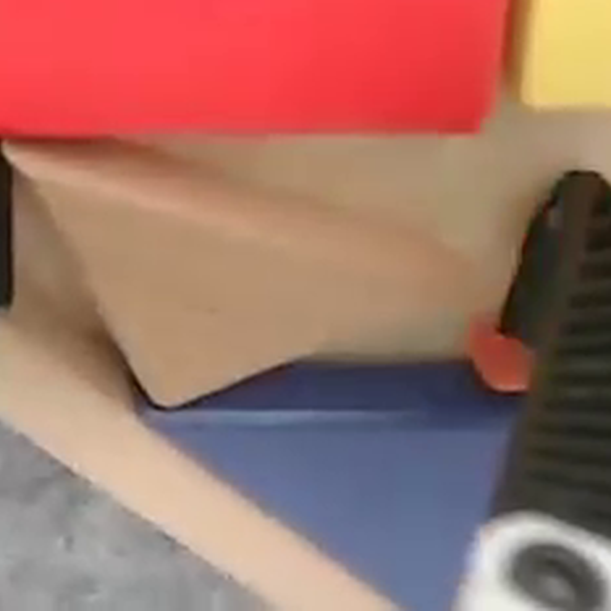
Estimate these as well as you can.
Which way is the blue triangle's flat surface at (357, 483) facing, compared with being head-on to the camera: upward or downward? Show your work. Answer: Normal (right, down, forward): [0.08, 0.71, -0.70]
Result: downward
